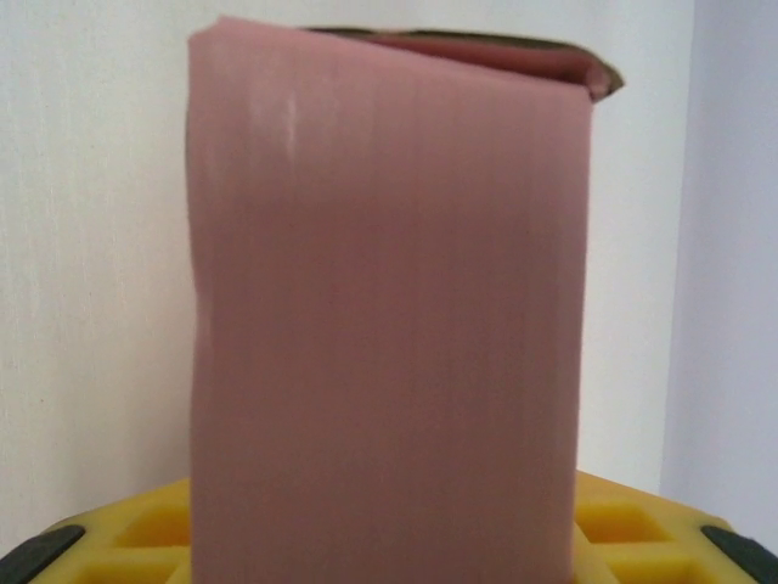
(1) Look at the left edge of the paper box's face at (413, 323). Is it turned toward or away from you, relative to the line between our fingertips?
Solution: Toward me.
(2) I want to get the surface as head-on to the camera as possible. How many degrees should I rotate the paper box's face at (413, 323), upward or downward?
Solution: Turn it 7° upward.
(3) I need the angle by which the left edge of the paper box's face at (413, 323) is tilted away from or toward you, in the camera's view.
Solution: 12° toward me.
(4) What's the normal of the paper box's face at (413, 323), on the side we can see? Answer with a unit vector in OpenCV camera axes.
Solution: x=0.15, y=0.06, z=-0.99
